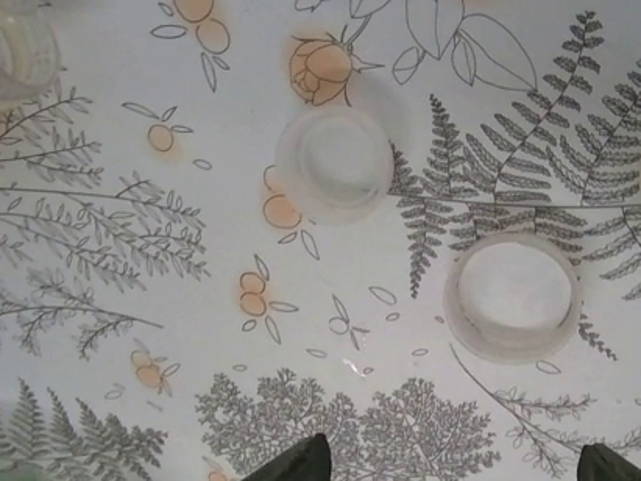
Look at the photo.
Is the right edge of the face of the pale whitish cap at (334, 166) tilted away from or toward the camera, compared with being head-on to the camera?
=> Toward the camera.
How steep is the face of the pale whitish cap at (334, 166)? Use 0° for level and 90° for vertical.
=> 3°.
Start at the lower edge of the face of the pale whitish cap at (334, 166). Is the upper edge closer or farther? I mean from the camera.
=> Closer.
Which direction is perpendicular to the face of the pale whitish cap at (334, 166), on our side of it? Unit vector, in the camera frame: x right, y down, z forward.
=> [-0.42, 0.31, -0.86]
